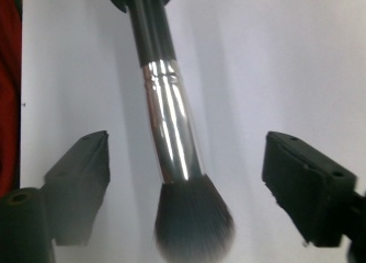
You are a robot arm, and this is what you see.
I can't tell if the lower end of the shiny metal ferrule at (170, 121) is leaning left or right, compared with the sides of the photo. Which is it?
right
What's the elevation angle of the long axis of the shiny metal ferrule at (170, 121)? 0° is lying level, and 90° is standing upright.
2 deg
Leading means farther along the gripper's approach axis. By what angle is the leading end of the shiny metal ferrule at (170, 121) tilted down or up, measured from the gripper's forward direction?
up by 66 deg
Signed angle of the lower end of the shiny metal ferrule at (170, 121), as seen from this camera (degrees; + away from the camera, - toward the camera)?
-9
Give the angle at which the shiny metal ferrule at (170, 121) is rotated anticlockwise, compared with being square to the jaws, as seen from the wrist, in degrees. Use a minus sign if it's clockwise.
11
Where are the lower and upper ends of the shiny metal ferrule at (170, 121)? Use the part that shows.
(181, 181) and (159, 60)
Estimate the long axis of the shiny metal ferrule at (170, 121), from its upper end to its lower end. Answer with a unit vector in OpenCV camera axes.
(0.18, 0.98, -0.09)
